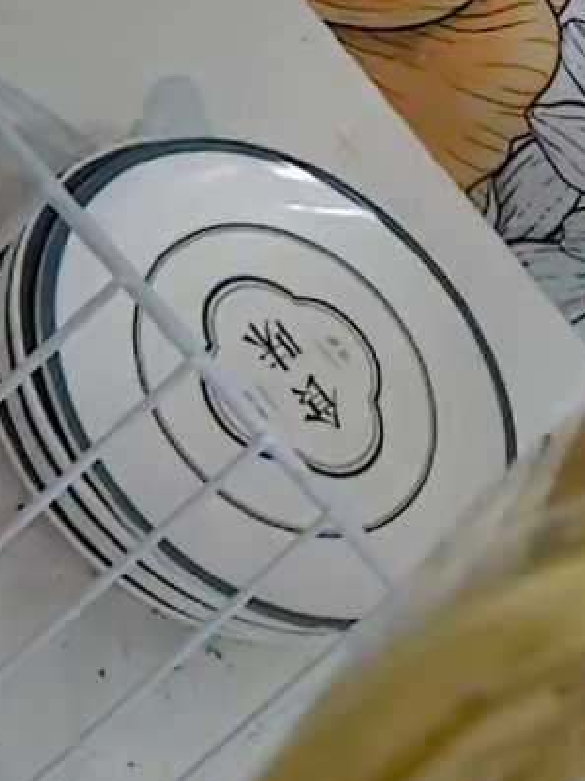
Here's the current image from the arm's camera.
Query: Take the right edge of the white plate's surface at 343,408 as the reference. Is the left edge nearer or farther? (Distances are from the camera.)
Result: Nearer
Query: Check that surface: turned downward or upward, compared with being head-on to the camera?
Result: Upward
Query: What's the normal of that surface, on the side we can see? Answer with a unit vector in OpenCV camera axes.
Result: (0.54, -0.50, -0.68)
